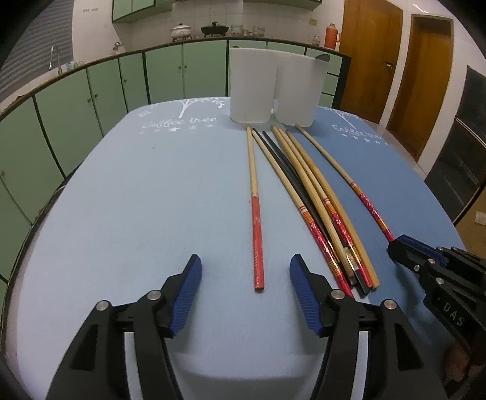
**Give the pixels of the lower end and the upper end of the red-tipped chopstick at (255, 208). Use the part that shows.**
(260, 290) and (249, 125)

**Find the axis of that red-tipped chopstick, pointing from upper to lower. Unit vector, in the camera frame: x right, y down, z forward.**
(0.01, 0.72, -0.70)

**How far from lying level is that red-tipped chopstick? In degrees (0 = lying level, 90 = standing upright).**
1 degree

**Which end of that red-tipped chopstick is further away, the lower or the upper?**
Upper

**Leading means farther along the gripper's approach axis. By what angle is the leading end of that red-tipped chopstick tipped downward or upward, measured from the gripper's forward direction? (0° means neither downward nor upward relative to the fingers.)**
Up by 33 degrees

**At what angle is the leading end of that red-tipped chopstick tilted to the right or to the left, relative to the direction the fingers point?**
Left by 1 degree

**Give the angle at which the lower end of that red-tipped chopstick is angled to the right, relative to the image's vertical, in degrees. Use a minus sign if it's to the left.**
4

